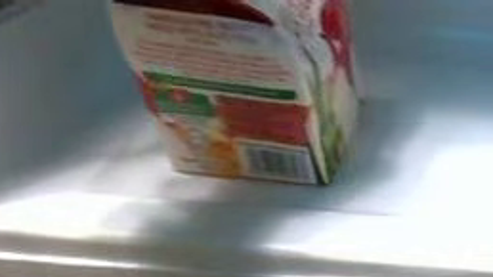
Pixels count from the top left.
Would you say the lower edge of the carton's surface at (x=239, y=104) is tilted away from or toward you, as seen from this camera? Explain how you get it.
Normal (right, down, forward): (-0.29, 0.59, -0.75)
Result: Away.
